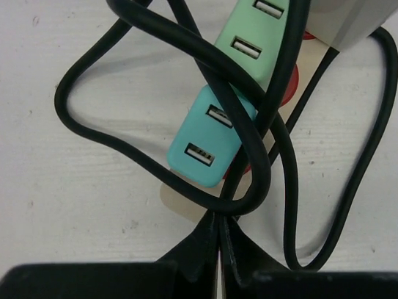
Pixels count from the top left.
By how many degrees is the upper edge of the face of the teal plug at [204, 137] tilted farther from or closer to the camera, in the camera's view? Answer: 3° farther from the camera
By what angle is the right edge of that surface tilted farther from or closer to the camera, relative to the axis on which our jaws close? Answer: 4° closer to the camera
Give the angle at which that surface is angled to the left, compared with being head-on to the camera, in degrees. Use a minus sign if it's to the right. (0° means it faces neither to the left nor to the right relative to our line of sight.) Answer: 8
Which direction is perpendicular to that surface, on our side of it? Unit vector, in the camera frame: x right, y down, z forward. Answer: [-0.15, -0.02, -0.99]
